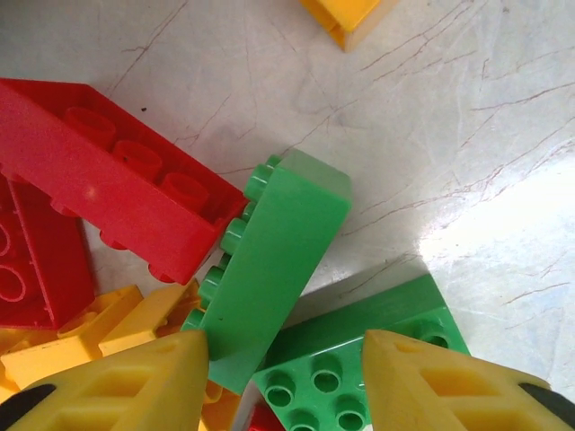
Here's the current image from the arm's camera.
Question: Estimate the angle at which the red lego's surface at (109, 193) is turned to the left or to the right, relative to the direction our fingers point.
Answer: Left by 7 deg.

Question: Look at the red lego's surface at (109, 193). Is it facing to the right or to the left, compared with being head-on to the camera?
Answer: Left.

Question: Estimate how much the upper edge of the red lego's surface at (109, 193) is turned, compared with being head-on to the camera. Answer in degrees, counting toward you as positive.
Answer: 17

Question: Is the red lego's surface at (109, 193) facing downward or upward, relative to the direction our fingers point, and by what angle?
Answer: Up by 9 deg.

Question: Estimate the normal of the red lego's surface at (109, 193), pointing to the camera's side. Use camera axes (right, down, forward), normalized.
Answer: (-0.11, 0.29, -0.95)

